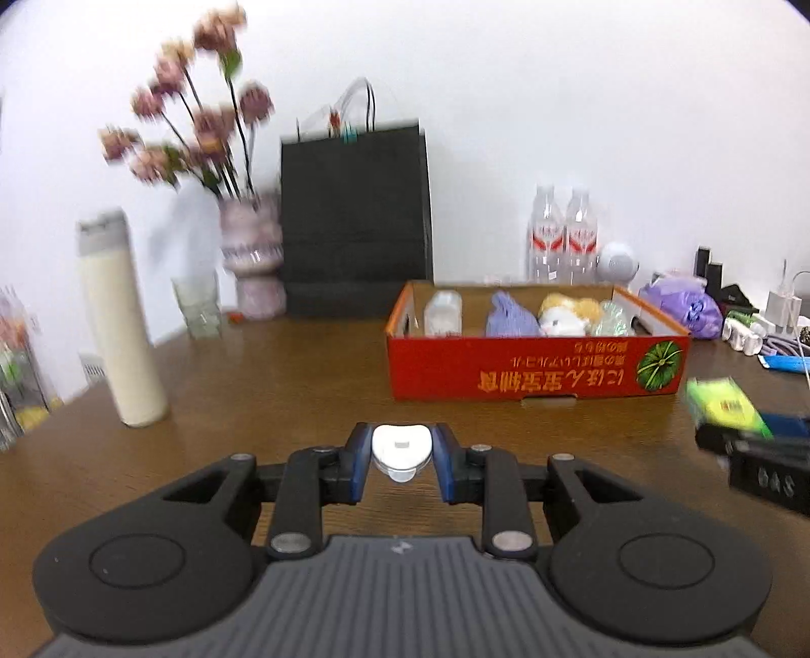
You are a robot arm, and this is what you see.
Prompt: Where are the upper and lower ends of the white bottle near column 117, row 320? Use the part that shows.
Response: column 102, row 213 and column 147, row 425

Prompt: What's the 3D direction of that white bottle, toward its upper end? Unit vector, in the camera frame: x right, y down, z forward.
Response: [-0.02, -0.95, -0.32]

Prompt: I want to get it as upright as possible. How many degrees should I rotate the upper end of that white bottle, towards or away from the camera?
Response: Turn it 1° away from the camera.

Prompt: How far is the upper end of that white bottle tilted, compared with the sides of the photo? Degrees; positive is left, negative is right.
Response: 12

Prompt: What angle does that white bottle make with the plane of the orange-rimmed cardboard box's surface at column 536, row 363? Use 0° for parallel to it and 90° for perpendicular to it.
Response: 3°.

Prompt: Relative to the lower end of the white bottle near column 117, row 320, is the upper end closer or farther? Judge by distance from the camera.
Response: Closer.

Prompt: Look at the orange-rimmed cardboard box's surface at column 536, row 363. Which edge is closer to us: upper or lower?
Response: Upper.

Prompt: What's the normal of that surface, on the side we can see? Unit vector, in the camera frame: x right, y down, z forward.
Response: [-0.10, 0.37, -0.92]

